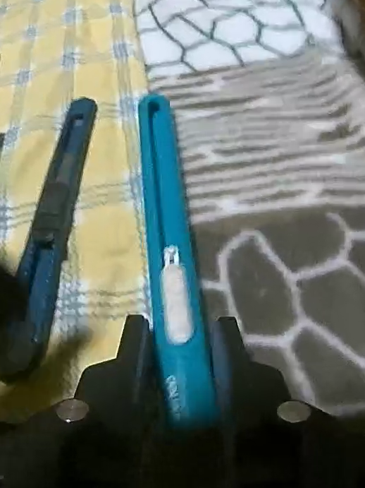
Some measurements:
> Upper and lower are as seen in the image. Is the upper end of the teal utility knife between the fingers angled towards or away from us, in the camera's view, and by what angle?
38° away.
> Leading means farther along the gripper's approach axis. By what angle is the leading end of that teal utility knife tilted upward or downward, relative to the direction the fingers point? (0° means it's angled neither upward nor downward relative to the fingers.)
37° up.
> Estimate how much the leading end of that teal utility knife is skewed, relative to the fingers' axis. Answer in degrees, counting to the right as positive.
-8
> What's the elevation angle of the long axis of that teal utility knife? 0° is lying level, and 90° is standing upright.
4°.
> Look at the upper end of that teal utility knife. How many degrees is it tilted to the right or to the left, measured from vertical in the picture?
7° left.
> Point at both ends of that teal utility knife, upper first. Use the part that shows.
(152, 93) and (193, 428)
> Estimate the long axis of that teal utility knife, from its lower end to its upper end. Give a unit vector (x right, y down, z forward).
[-0.12, -0.82, 0.56]
